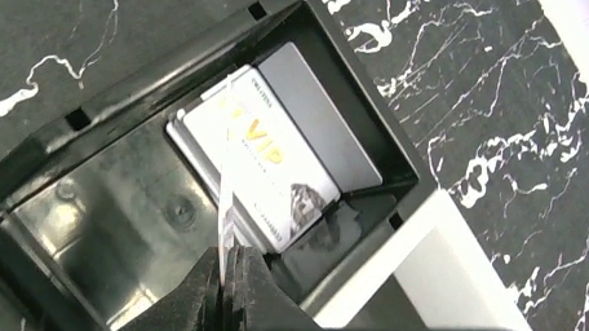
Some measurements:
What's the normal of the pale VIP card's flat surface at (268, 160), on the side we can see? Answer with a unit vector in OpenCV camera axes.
(0.49, -0.16, -0.86)
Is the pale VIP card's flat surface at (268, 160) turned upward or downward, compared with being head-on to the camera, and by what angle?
Up by 11 degrees
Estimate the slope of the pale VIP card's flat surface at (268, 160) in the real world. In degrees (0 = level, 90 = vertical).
2 degrees
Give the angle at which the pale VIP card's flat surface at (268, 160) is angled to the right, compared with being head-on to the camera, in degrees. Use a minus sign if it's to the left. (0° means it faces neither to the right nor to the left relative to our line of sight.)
27
